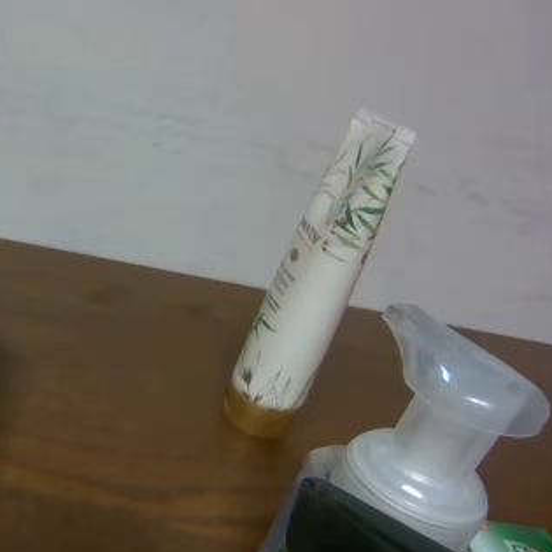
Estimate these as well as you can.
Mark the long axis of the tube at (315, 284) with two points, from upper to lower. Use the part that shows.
(394, 115) and (245, 432)

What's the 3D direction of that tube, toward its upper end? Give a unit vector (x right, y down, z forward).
[0.35, -0.90, -0.27]

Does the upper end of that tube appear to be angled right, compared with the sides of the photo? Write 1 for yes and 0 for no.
1

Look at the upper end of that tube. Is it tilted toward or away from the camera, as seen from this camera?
Toward

